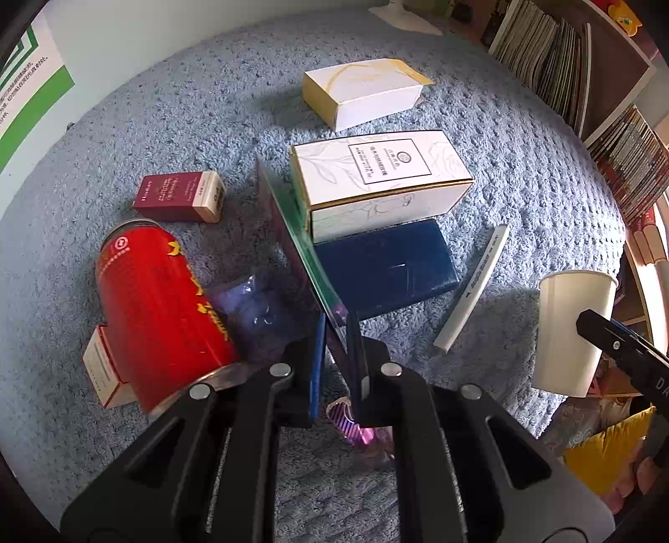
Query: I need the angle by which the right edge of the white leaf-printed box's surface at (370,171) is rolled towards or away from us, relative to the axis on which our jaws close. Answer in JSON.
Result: {"direction": "away", "degrees": 3}
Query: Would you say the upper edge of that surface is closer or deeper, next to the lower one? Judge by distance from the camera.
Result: deeper
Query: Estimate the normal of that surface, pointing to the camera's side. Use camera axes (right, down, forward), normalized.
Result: (0.07, -0.24, -0.97)
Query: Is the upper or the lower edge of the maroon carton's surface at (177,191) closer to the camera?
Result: lower
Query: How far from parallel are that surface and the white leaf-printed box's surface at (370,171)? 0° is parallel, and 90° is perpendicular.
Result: 1°
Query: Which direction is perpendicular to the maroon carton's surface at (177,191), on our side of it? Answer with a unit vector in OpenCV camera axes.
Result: (0.08, -0.24, -0.97)
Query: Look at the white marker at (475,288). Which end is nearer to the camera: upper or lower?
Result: lower
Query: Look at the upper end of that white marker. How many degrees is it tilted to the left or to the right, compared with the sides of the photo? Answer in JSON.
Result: {"direction": "right", "degrees": 28}
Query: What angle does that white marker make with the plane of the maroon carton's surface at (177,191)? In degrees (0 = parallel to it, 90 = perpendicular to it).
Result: 0°
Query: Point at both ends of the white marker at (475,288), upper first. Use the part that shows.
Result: (505,224) and (438,349)
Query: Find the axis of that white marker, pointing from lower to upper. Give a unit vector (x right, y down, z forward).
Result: (0.64, -0.74, 0.23)
